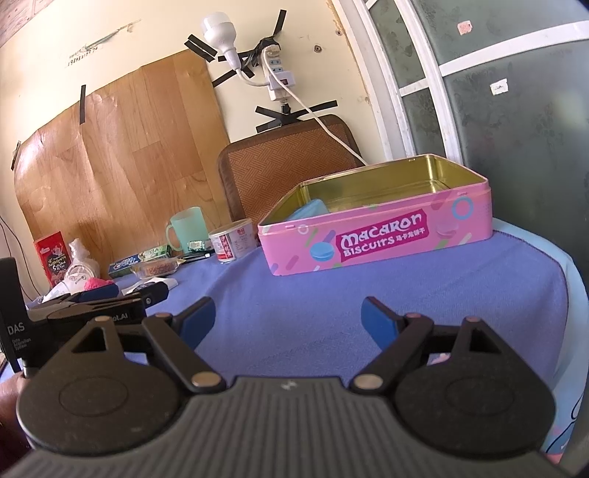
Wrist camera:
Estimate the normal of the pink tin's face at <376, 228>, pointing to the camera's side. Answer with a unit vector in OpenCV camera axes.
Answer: (-0.22, 0.39, -0.89)
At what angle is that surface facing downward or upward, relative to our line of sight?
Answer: down by 21 deg
